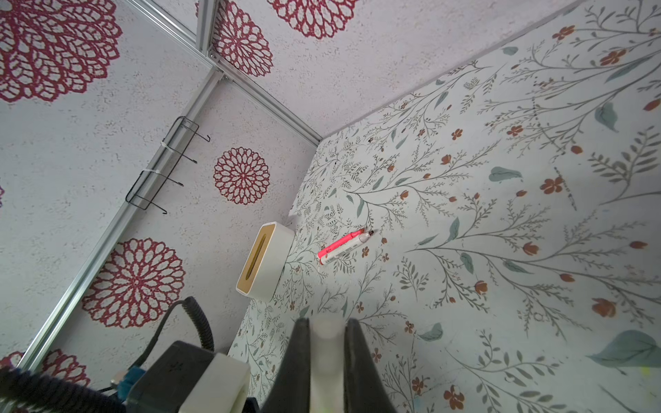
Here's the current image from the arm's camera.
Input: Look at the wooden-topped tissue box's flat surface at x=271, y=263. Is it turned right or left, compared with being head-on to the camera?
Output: Right.
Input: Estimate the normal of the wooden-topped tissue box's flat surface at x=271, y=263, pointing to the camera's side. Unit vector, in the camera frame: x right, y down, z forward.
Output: x=0.57, y=-0.12, z=-0.81
